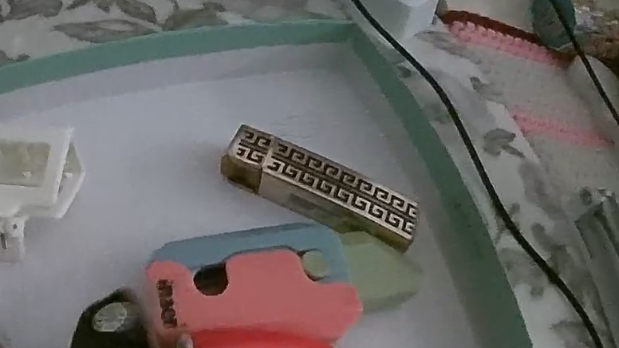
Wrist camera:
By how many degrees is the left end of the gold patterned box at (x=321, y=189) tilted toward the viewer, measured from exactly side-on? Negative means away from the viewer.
-1

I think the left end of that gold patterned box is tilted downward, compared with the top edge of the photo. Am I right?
no

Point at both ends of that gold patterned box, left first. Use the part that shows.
(x=224, y=150) and (x=414, y=234)

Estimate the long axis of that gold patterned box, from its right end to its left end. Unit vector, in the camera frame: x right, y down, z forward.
(-0.93, -0.36, 0.05)

